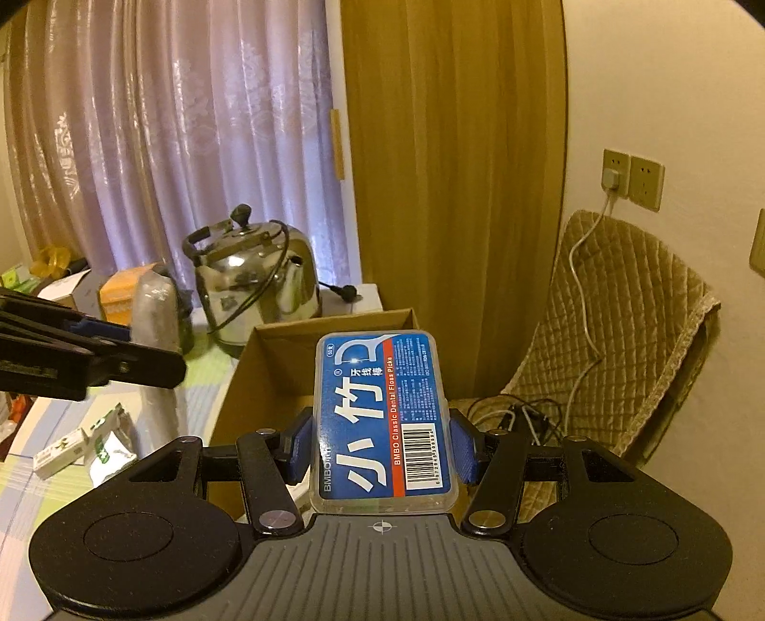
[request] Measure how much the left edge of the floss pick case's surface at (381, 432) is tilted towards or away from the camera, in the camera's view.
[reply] 0°
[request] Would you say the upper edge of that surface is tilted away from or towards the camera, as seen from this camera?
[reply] away from the camera
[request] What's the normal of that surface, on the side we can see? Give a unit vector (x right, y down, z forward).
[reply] [0.00, -0.69, -0.72]
